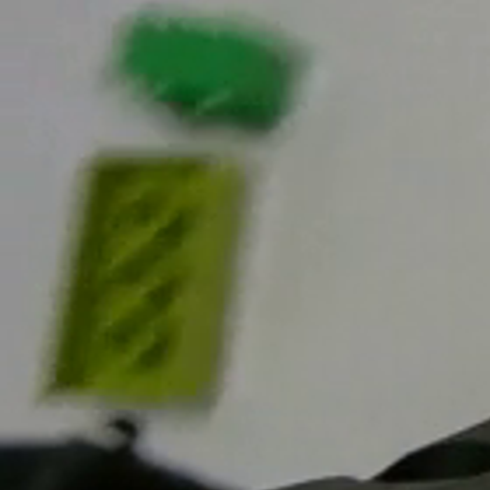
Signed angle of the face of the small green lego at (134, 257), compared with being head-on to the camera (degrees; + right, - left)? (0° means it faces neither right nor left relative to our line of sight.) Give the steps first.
Normal (right, down, forward): (-0.47, -0.14, -0.87)
Result: -31
